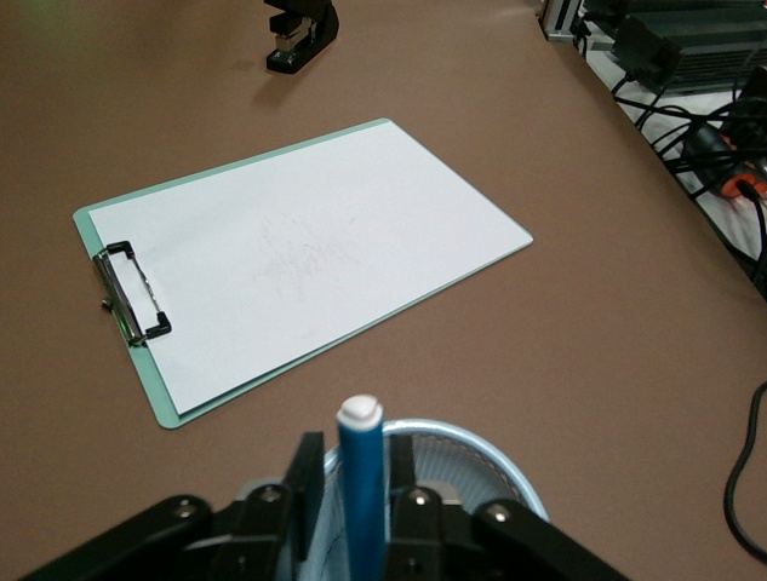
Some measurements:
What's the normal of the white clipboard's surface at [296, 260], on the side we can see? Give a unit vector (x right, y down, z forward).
[0.07, -0.66, -0.75]
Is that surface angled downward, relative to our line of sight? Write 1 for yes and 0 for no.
0
